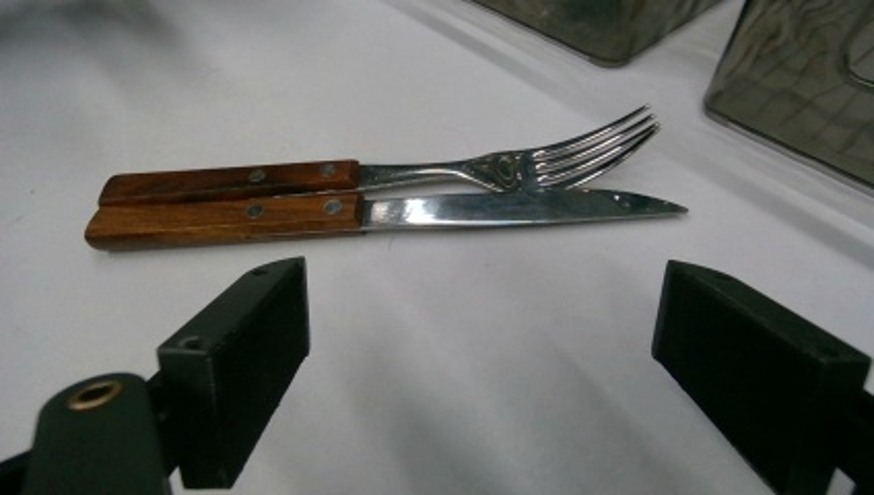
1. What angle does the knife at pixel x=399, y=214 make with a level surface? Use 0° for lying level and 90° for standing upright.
4°.
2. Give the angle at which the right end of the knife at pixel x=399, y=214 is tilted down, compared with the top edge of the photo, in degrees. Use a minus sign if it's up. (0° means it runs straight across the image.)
-3
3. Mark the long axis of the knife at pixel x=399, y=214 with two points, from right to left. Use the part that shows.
x=685, y=201 and x=84, y=229
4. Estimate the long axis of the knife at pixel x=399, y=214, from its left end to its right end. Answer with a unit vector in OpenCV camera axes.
(1.00, -0.05, -0.01)
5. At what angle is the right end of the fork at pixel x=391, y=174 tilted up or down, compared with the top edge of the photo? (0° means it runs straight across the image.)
3° up.
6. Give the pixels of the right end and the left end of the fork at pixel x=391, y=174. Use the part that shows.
x=658, y=161 and x=96, y=190
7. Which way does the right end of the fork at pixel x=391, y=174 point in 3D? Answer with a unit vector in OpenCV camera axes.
(1.00, -0.05, 0.00)
